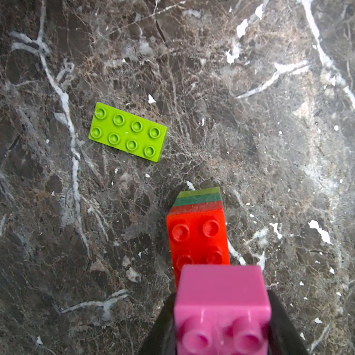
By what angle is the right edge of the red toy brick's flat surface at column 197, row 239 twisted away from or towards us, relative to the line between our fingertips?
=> away by 1 degree
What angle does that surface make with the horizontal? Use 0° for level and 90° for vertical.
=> 6 degrees
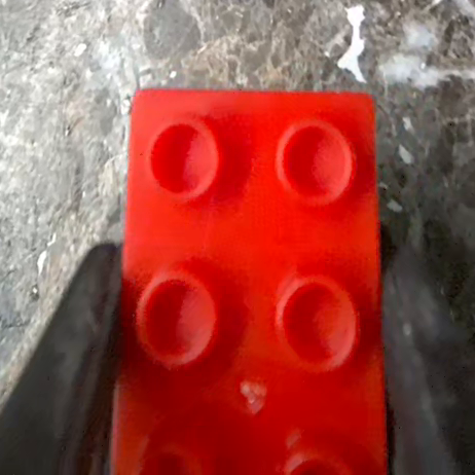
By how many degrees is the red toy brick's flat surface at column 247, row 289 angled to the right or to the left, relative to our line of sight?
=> left by 2 degrees
